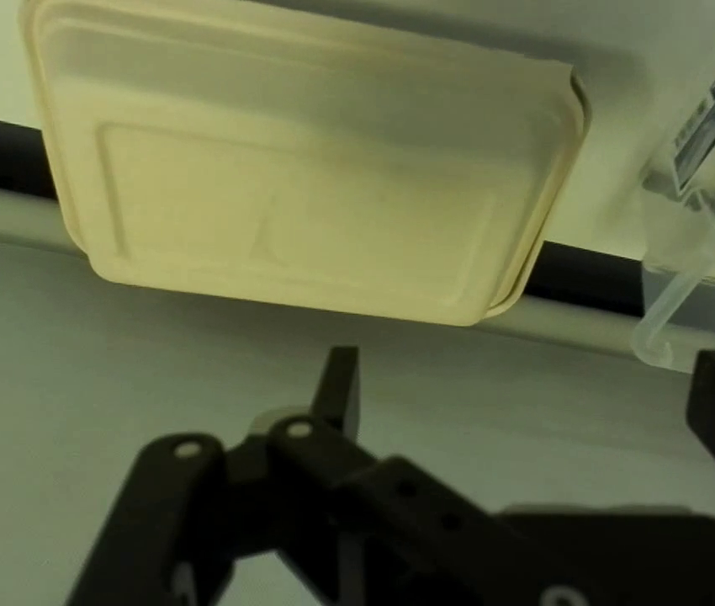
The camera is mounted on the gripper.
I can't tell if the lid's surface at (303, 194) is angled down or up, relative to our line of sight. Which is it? down
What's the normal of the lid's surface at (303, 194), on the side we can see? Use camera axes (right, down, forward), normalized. (-0.04, 0.72, -0.69)
